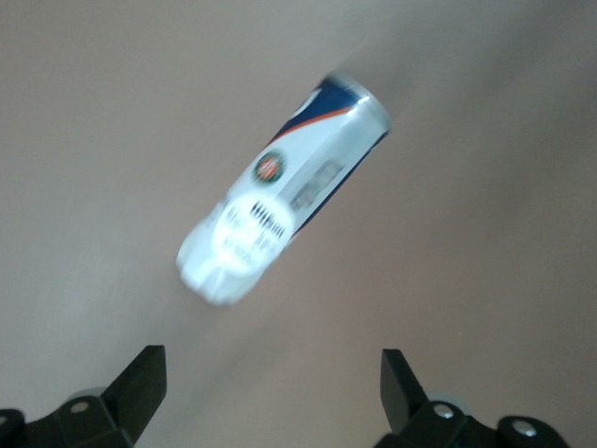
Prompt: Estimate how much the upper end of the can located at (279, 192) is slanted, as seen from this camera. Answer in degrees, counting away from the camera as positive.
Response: -5

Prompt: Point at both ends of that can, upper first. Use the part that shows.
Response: (368, 91) and (194, 291)

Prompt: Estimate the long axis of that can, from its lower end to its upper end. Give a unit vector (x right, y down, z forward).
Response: x=0.66, y=-0.74, z=-0.10

